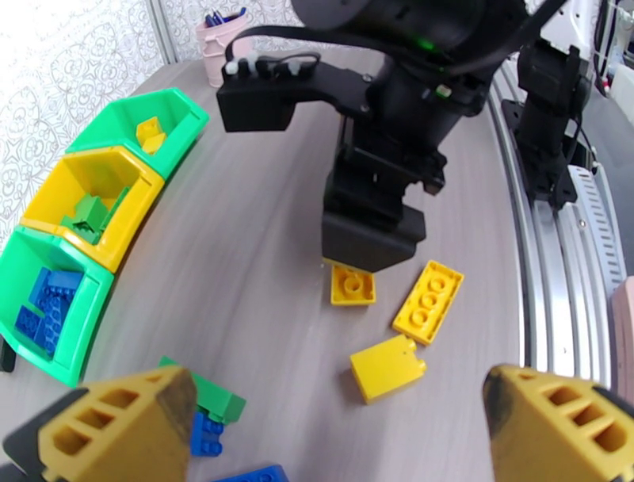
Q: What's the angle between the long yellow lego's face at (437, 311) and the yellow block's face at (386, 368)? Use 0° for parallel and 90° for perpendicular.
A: 1 degree
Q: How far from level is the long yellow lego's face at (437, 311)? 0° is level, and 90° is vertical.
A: 2 degrees
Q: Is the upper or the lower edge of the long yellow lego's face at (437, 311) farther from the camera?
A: upper
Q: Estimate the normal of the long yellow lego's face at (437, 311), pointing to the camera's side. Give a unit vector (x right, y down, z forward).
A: [-0.09, -0.56, -0.82]
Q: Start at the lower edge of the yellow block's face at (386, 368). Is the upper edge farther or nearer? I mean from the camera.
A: farther
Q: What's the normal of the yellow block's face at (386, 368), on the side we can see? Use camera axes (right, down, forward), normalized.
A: [-0.10, -0.58, -0.81]
